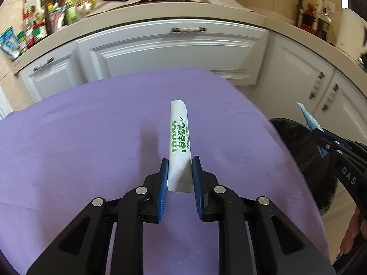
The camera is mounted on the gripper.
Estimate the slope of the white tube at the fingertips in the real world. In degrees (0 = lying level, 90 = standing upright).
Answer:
10°
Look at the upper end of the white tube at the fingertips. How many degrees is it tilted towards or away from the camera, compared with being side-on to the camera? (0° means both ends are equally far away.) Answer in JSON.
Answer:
{"direction": "away", "degrees": 28}
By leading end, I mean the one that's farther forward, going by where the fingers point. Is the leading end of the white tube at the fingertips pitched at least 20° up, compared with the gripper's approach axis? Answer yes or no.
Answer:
yes
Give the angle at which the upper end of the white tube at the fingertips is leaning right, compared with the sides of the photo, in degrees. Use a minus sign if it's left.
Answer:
-1
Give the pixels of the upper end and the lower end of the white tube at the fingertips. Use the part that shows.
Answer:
(178, 100) and (180, 192)
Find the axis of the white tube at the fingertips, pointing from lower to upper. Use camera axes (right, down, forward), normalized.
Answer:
x=-0.04, y=-0.88, z=0.48
